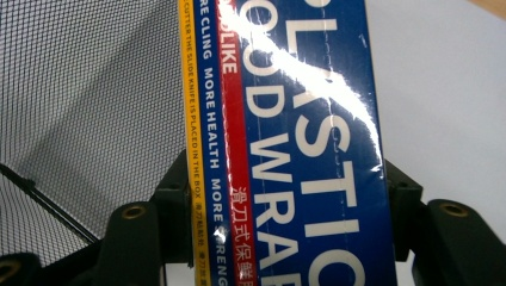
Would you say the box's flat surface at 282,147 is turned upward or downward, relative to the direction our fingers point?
Up
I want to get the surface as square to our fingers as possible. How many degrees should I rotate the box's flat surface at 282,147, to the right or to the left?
Turn it left by 1 deg
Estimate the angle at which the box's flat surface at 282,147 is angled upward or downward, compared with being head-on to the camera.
Up by 1 deg
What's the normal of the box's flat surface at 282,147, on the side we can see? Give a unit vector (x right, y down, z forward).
[0.03, -0.04, -1.00]
